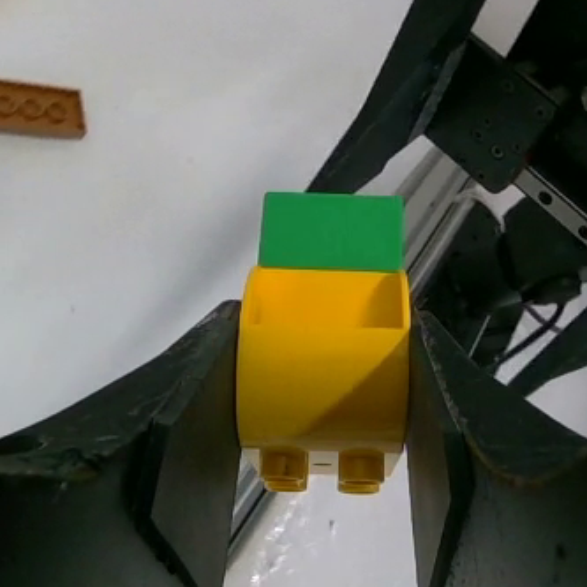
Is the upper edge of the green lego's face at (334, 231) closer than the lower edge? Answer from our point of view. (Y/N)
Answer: N
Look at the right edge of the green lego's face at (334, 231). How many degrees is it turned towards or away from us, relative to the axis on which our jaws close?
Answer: Away by 2°.
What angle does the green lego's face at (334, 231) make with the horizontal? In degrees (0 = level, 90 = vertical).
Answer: 38°.
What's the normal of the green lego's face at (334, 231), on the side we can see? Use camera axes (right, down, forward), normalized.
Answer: x=-0.04, y=-0.43, z=-0.90
